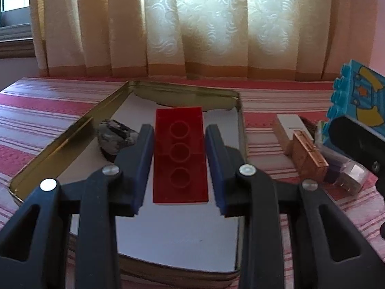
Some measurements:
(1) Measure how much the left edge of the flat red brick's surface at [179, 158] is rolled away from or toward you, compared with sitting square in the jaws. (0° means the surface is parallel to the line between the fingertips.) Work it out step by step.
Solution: Normal (right, down, forward): [-0.05, -0.32, -0.95]
Line between the fingertips: [1.00, -0.01, 0.08]
Result: 7 deg away from me
